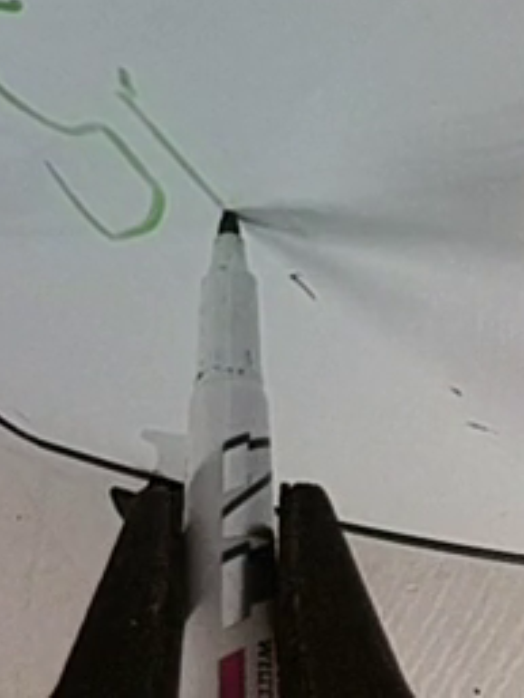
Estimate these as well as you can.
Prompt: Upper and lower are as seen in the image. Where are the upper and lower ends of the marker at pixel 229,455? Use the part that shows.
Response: 226,213 and 231,697

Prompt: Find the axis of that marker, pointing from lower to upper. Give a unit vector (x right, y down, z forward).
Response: x=-0.04, y=-0.59, z=0.81

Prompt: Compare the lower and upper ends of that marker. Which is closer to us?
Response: lower

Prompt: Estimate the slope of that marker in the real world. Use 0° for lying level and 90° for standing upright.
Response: 32 degrees

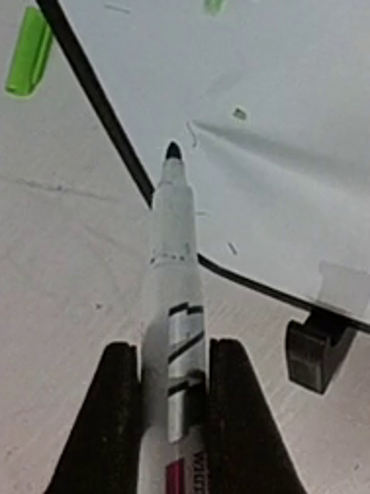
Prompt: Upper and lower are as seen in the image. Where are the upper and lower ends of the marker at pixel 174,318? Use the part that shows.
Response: 173,144 and 175,493

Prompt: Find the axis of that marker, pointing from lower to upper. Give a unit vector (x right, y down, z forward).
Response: x=-0.02, y=-0.71, z=0.71

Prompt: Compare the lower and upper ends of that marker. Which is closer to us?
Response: lower

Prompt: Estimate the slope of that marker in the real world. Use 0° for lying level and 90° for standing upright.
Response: 31 degrees

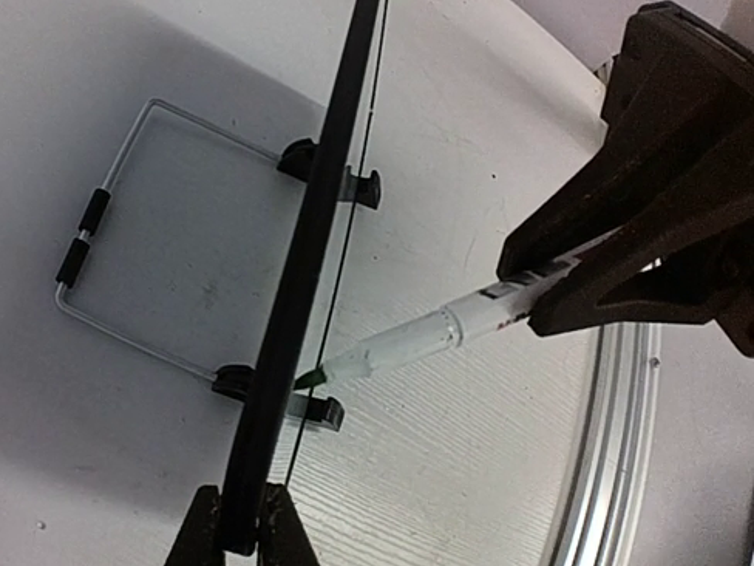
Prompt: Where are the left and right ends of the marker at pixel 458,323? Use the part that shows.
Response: 296,393 and 615,241

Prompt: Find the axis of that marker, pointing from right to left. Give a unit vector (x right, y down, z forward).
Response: x=-0.90, y=0.37, z=-0.22

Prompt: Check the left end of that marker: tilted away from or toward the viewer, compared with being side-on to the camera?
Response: toward

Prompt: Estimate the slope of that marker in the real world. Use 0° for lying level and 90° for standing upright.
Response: 25 degrees

